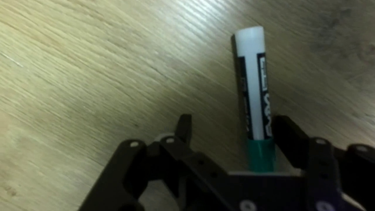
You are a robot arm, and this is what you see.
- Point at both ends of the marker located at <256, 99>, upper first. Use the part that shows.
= <249, 27> and <263, 171>
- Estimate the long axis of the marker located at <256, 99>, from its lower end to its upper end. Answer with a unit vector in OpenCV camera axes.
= x=-0.13, y=-0.99, z=-0.11
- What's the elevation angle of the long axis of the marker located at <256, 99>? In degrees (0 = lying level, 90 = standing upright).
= 3 deg
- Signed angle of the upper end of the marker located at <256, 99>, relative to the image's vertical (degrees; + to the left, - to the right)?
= 5
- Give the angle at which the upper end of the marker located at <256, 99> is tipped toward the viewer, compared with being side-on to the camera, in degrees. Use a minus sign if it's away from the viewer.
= 8
